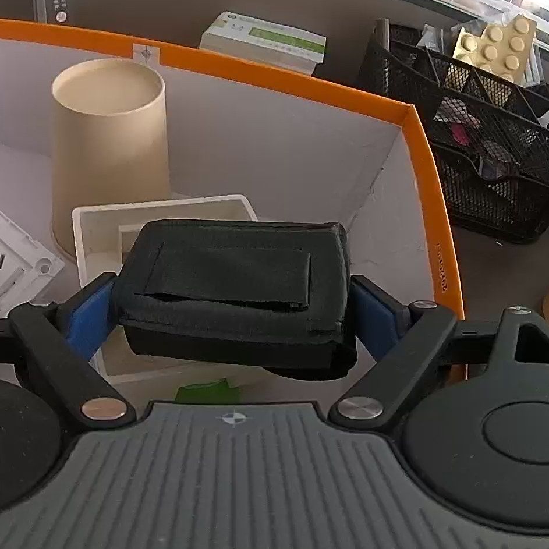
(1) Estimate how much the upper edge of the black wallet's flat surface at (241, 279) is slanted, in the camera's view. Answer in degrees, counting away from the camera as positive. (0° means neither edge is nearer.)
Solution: 35
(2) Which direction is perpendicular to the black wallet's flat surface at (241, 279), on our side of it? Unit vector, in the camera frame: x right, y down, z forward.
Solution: [0.01, -0.58, -0.81]
